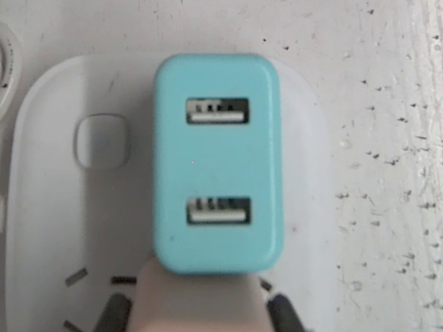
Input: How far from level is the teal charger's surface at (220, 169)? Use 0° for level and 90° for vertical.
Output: 4 deg
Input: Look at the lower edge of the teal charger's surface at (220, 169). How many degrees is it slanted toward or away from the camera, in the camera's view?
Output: Away by 6 deg
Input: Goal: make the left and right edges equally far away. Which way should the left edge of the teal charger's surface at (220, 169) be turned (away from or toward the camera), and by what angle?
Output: Turn it away from the camera by 3 deg
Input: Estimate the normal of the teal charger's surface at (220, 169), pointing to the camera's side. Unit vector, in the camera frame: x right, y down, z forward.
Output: (0.05, 0.10, -0.99)
